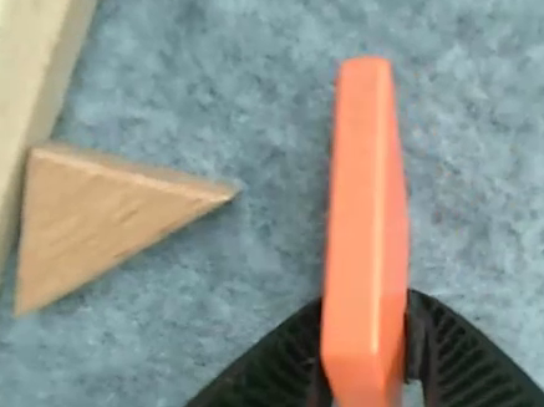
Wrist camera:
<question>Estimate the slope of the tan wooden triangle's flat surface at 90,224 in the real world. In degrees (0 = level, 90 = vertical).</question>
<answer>4°</answer>
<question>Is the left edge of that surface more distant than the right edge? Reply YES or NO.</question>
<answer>YES</answer>
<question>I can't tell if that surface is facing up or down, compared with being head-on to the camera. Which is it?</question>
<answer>down</answer>
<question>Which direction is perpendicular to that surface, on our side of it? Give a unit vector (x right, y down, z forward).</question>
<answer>x=-0.21, y=0.28, z=-0.94</answer>
